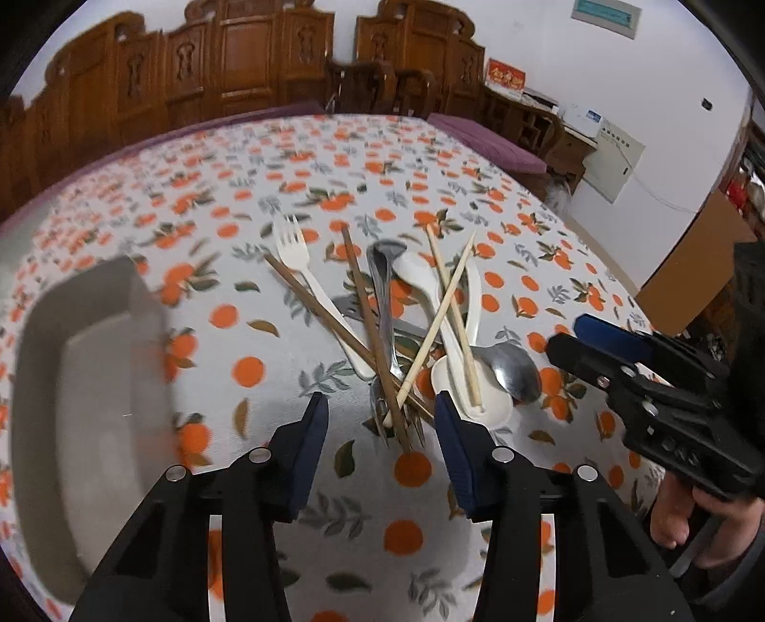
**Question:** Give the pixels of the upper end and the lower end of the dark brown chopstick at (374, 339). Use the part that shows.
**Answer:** (343, 225) and (407, 452)

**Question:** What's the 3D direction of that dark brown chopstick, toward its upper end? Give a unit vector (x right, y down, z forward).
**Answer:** (-0.24, -0.73, 0.64)

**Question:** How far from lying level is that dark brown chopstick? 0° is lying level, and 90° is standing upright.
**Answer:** 4 degrees.

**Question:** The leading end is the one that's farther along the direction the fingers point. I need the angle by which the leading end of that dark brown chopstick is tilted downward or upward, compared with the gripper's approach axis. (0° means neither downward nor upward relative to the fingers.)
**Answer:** Upward by 36 degrees.

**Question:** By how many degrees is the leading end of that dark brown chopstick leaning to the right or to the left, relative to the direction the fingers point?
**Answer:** To the left by 17 degrees.

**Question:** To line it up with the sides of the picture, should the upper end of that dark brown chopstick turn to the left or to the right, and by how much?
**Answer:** Turn it to the right by 16 degrees.

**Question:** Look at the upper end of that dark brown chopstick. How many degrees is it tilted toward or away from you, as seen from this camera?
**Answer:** Away from me by 42 degrees.

